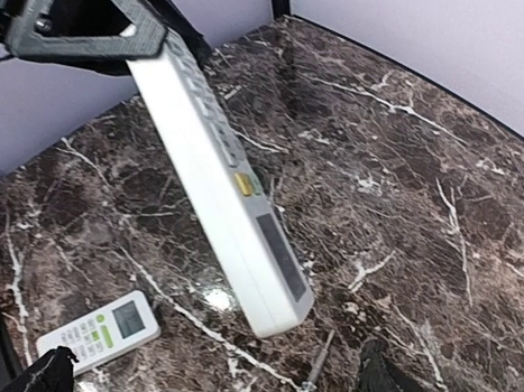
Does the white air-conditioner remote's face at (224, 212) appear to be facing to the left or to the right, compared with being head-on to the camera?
Left

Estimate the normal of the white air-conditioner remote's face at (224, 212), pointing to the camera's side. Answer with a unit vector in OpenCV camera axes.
[-0.23, -0.04, -0.97]

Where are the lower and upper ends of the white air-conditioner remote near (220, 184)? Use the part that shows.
(289, 328) and (150, 41)

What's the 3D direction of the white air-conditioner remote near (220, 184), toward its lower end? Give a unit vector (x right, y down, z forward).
[0.45, 0.89, -0.13]

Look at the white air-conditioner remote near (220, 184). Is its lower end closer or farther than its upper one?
Closer

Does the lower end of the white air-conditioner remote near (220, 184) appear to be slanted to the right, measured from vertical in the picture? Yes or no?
Yes

